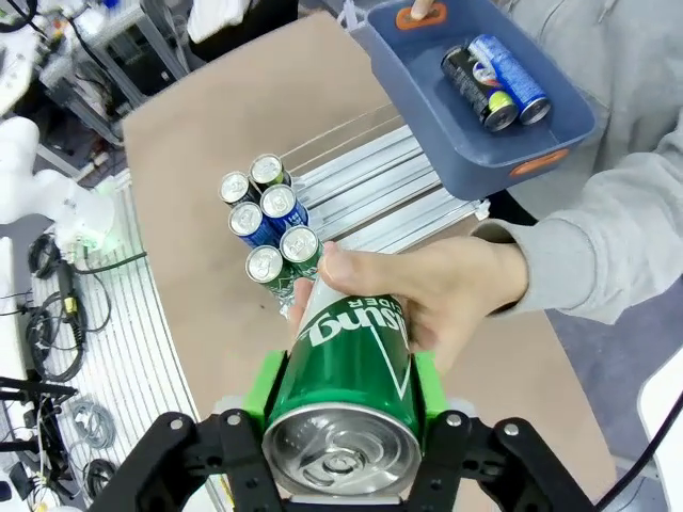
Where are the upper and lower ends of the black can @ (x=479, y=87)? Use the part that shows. (x=448, y=51) and (x=509, y=125)
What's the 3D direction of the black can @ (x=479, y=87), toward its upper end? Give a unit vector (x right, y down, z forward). (-0.39, -0.86, 0.32)
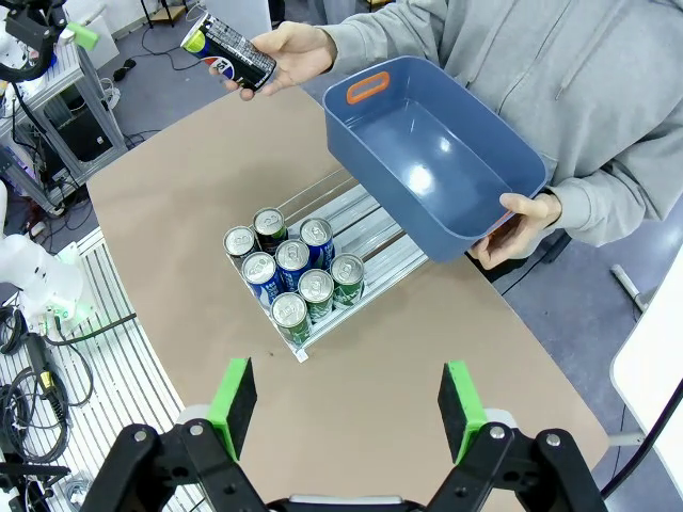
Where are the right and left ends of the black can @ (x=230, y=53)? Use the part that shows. (x=266, y=81) and (x=194, y=26)
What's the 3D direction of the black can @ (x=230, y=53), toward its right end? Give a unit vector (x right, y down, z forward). (0.57, 0.31, 0.76)
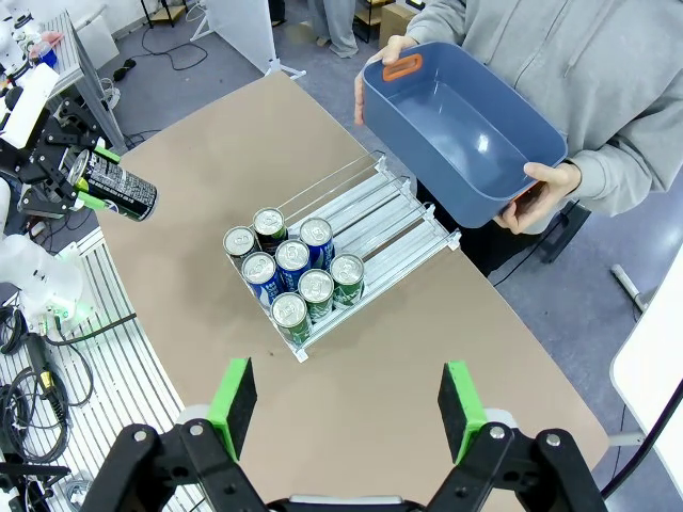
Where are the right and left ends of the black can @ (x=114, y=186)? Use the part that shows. (x=154, y=209) and (x=75, y=161)
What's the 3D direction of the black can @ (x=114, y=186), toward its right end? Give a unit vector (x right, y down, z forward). (0.44, 0.36, 0.82)
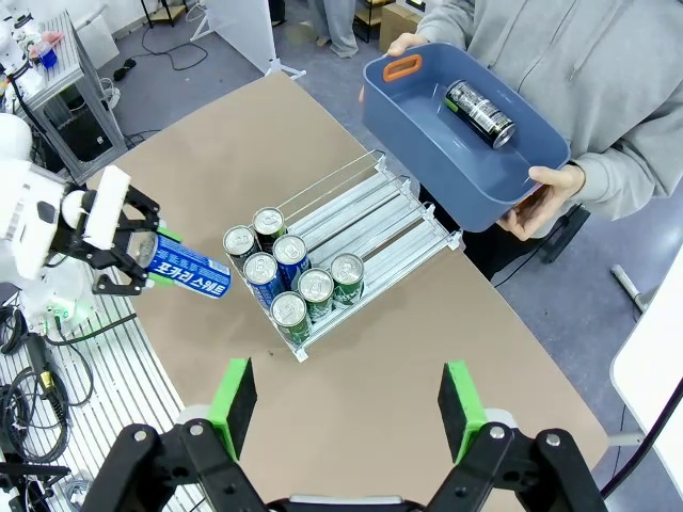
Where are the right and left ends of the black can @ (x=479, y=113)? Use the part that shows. (x=509, y=139) and (x=449, y=87)
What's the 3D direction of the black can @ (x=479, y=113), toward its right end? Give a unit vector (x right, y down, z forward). (0.60, 0.74, -0.31)
